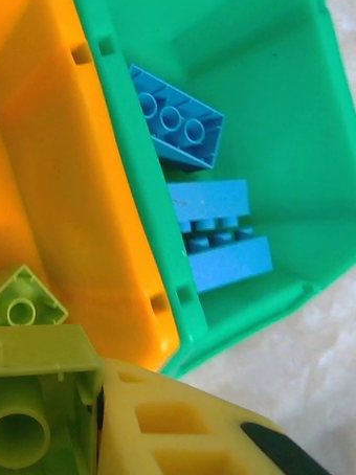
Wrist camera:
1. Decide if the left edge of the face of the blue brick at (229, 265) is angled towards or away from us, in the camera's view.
towards
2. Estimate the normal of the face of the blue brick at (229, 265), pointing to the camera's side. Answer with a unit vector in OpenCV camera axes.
(0.67, -0.03, -0.74)
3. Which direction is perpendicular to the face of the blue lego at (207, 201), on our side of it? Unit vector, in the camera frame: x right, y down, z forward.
(0.67, -0.01, -0.74)
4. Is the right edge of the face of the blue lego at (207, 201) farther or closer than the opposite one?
farther
